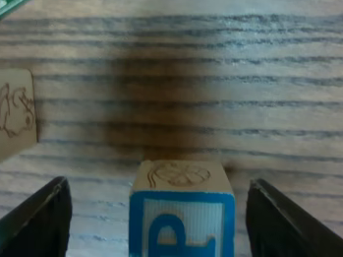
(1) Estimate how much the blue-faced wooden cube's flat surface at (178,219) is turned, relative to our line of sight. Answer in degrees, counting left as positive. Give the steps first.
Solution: Normal (right, down, forward): [-0.02, 0.16, -0.99]
Result: 0
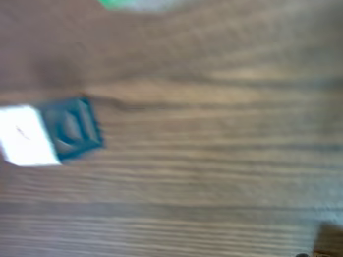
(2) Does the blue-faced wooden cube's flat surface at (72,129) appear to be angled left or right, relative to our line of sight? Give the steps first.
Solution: Normal (right, down, forward): [0.80, -0.07, -0.59]
Result: Right.
